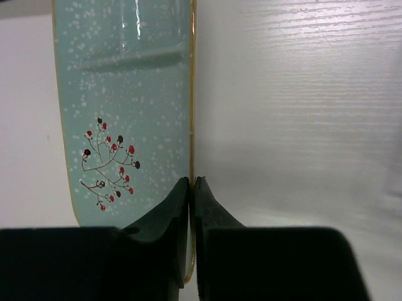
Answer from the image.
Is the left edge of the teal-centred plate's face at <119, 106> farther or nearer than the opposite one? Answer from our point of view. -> farther
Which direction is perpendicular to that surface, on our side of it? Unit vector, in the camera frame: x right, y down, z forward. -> (-0.27, 0.18, -0.95)
